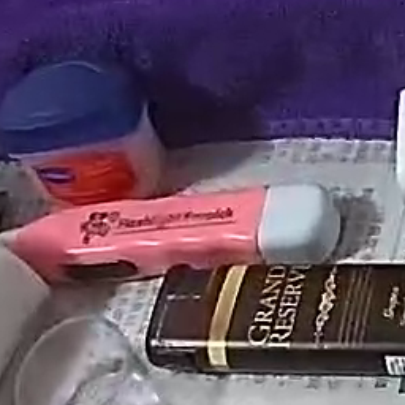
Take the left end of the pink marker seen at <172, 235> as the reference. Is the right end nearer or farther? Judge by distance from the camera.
nearer
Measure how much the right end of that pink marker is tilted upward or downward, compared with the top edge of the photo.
up by 5 deg
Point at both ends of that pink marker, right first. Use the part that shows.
<341, 220> and <5, 252>
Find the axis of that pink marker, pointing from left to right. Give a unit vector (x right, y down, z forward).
x=0.89, y=-0.08, z=-0.45
